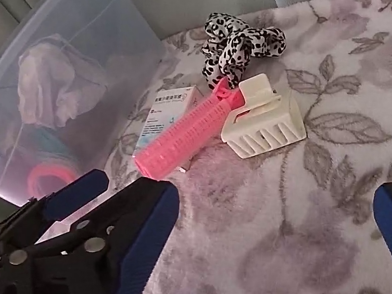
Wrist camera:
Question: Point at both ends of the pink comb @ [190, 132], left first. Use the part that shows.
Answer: [143, 175] and [239, 88]

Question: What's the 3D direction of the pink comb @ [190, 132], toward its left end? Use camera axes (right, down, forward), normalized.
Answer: [-0.69, 0.65, -0.31]

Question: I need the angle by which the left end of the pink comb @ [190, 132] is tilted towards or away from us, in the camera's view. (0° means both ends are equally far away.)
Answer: 20 deg towards us

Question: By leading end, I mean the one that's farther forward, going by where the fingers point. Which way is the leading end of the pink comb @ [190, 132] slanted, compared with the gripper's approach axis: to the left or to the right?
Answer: to the right

